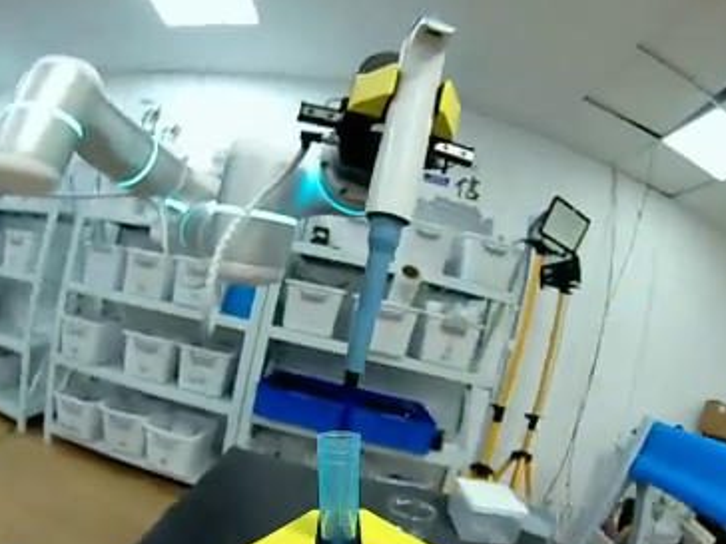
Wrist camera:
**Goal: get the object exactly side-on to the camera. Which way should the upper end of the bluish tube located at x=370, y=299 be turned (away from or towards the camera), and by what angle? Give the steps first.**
Ends: upper x=390, y=215; lower x=350, y=383
Axis, lower to upper (right, down, forward): [0.23, -0.97, 0.08]
Result: Turn it towards the camera by 1 degree.

